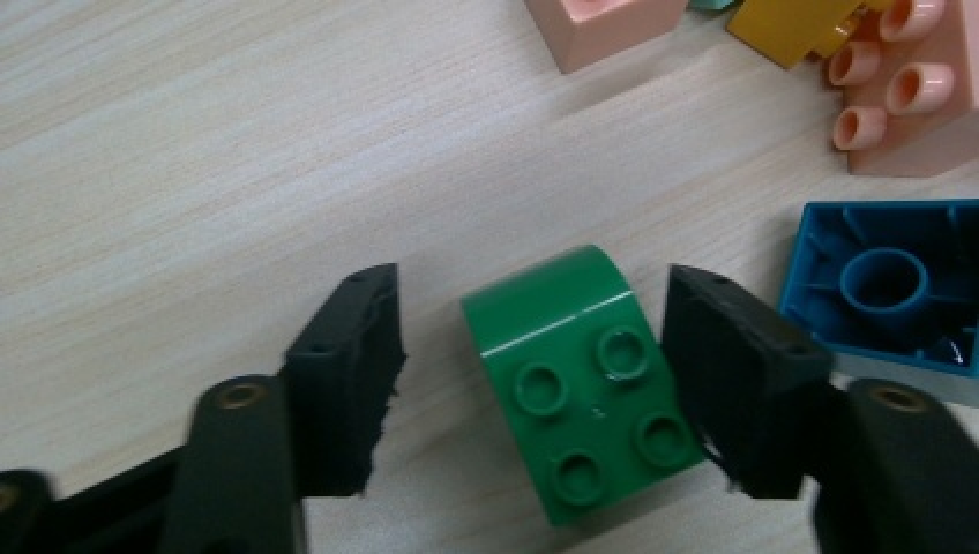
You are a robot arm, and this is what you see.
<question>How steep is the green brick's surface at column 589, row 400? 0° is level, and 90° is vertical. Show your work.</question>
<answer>Normal (right, down, forward): x=-0.01, y=-0.12, z=-0.99
Up: x=-0.04, y=-0.17, z=-0.98
Result: 3°.</answer>
